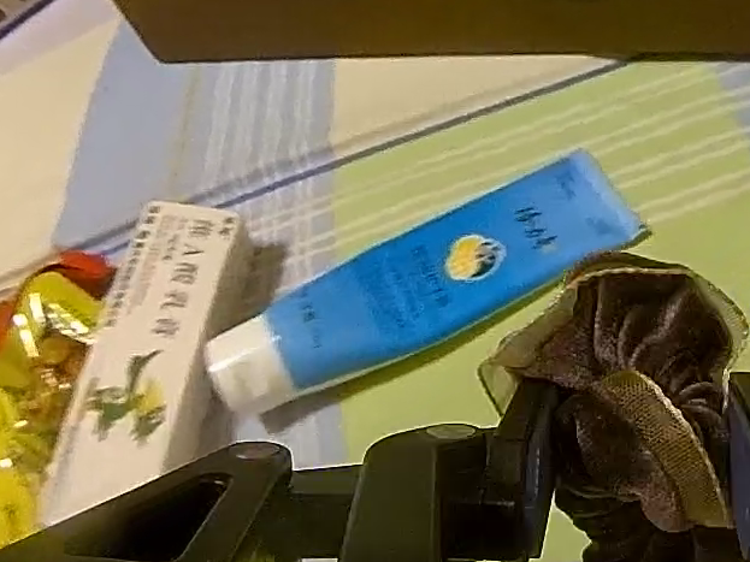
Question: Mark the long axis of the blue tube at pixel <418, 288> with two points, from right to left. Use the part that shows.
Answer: <622, 184> and <216, 392>

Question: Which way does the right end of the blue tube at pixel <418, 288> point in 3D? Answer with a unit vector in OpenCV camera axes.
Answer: (0.89, -0.45, 0.10)

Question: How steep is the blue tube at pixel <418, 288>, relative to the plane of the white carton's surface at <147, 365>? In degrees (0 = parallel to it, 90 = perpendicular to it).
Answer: 4 degrees.

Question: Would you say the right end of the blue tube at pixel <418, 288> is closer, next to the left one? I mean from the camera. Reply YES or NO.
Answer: NO

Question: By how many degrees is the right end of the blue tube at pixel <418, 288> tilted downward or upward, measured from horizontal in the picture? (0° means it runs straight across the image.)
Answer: Up by 27 degrees.

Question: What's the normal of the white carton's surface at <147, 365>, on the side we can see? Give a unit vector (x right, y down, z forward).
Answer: (-0.11, -0.55, -0.83)

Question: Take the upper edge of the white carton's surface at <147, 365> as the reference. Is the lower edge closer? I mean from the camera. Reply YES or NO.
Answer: YES

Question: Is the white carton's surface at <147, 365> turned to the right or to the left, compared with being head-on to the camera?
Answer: Left.

